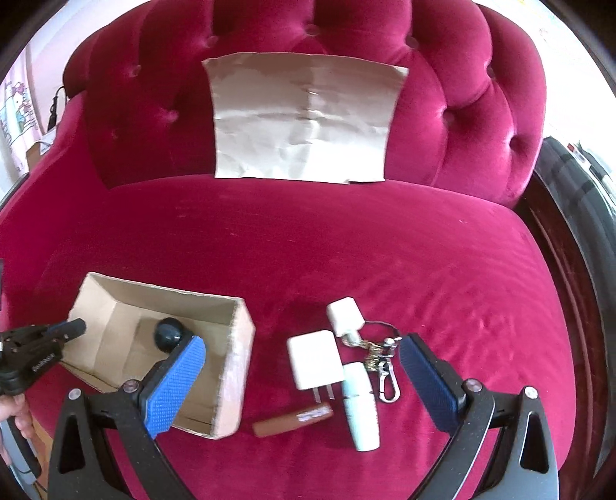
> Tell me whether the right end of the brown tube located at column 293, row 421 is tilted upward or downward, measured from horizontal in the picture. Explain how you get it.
Ends: right column 331, row 408; left column 254, row 431
Result: up
